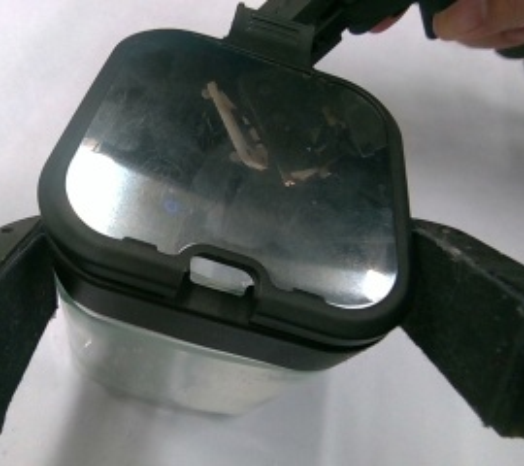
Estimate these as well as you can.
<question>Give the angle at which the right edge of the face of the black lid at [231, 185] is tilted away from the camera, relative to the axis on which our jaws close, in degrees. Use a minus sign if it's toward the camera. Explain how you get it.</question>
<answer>Normal (right, down, forward): [0.29, -0.47, -0.83]
Line between the fingertips: [0.98, 0.00, 0.19]
Result: 7</answer>
